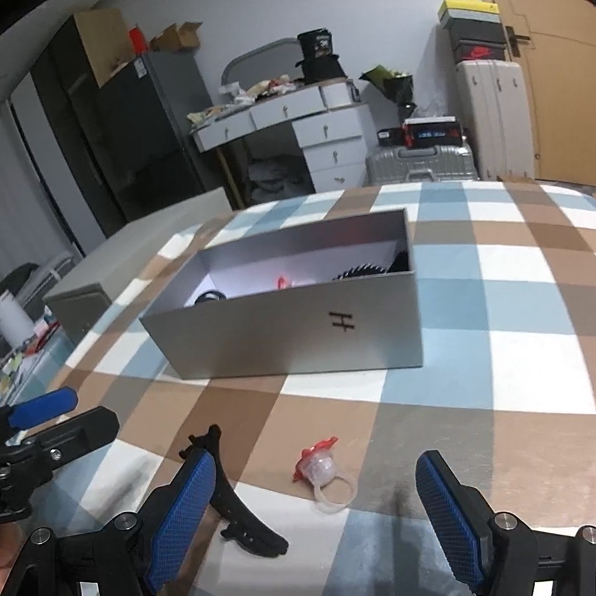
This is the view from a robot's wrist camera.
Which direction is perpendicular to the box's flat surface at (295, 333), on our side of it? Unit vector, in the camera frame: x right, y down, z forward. [-0.23, 0.57, -0.79]
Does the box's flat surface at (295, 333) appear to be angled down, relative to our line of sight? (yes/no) yes
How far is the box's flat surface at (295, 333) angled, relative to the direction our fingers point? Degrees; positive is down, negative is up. 33
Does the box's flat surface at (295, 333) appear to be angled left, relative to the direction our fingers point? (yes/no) yes
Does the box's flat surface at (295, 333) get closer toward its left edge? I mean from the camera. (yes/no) no
